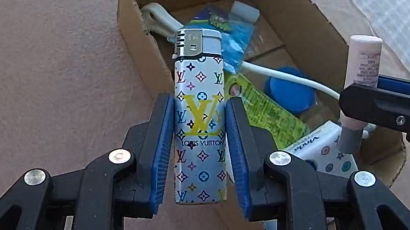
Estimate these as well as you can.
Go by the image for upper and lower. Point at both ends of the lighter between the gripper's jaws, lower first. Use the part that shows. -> [202, 204] and [197, 28]
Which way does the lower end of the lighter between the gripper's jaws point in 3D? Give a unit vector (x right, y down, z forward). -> (0.03, 1.00, -0.05)
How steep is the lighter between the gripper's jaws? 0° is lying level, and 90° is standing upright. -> 17 degrees
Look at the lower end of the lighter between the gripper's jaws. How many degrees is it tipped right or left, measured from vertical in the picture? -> 1 degree right
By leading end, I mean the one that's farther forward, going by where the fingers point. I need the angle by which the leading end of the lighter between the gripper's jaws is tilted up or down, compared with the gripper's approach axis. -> 54 degrees up
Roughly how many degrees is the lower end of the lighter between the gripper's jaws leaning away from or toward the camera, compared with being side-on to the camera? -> 3 degrees toward
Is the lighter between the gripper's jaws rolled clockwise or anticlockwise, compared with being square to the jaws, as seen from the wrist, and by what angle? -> 2 degrees anticlockwise
